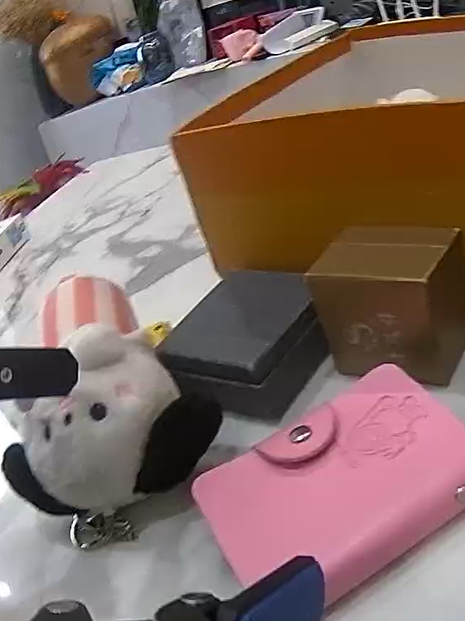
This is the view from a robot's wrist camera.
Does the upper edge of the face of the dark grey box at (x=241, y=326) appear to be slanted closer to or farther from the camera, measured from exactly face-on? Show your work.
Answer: Normal (right, down, forward): (-0.38, -0.78, -0.49)
Result: Farther from the camera.
